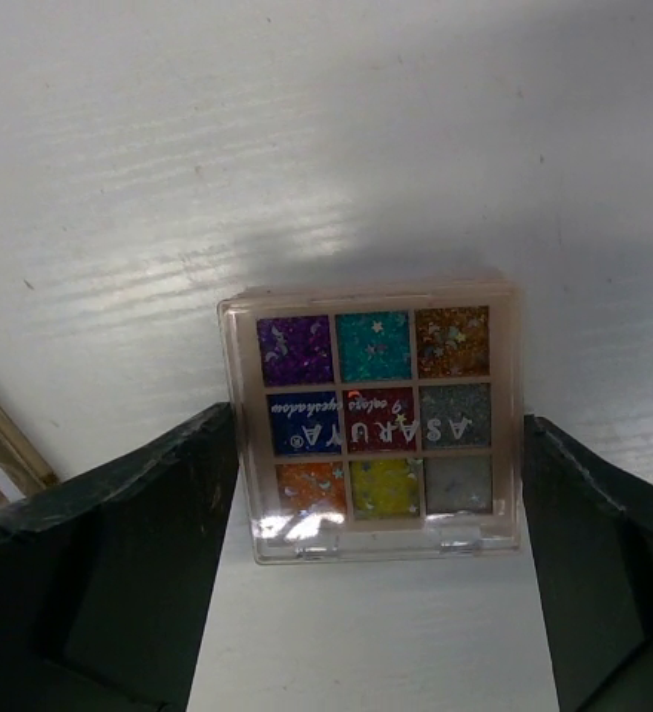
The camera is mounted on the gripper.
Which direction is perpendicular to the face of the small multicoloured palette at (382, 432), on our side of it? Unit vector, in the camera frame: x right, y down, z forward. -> x=-0.12, y=0.25, z=-0.96
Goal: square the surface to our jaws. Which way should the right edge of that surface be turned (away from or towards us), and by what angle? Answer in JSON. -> {"turn": "towards", "degrees": 1}
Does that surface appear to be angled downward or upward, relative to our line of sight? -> down
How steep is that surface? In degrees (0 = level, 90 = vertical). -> 1°
